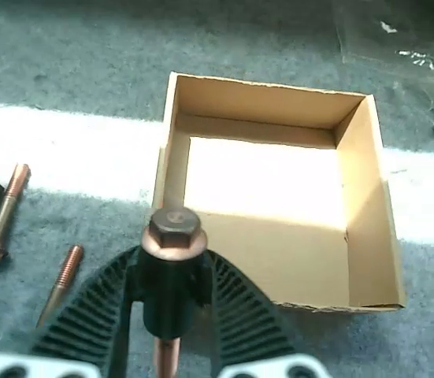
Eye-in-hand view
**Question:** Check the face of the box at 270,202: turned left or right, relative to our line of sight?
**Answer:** right

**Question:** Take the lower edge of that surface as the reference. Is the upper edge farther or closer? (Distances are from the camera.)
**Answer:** farther

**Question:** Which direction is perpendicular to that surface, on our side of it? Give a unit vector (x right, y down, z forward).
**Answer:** x=0.14, y=-0.38, z=-0.92

